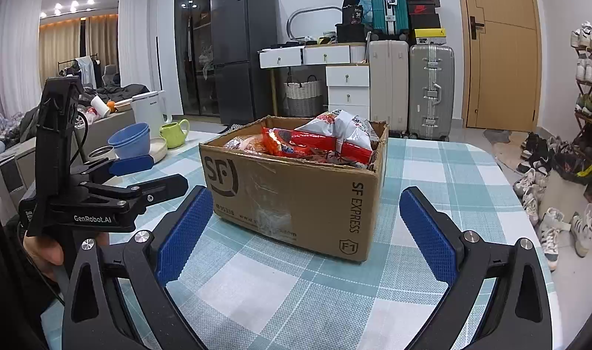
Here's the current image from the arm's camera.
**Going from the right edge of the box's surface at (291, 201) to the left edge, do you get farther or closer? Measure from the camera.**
Farther

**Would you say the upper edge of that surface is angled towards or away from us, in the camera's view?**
Towards

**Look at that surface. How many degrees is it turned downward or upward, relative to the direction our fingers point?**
Down by 3 degrees

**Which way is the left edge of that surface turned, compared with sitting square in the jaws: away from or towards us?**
Away

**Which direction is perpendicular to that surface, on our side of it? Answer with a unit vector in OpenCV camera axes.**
[-0.46, 0.46, -0.76]

